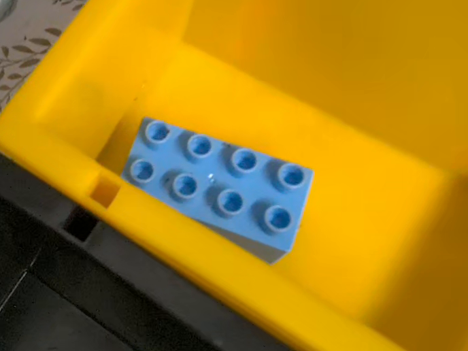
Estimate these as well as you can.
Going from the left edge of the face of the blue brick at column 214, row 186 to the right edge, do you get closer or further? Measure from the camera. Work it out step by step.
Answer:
Normal (right, down, forward): x=0.26, y=-0.44, z=-0.86
Result: further
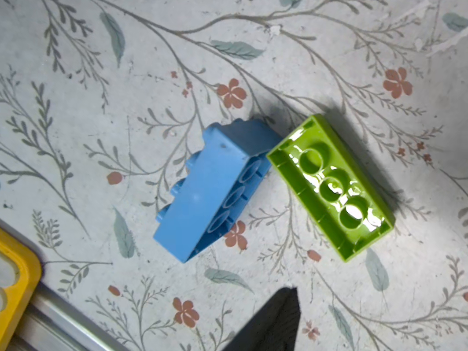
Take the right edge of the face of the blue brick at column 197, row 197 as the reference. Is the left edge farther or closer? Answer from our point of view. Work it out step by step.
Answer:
Normal (right, down, forward): x=-0.57, y=0.26, z=-0.78
Result: farther
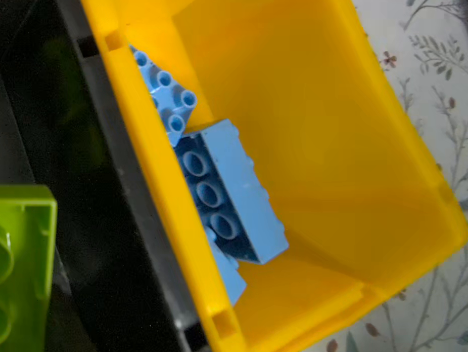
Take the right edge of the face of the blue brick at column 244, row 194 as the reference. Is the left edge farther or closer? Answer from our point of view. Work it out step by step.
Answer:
Normal (right, down, forward): x=0.73, y=-0.07, z=-0.68
Result: closer
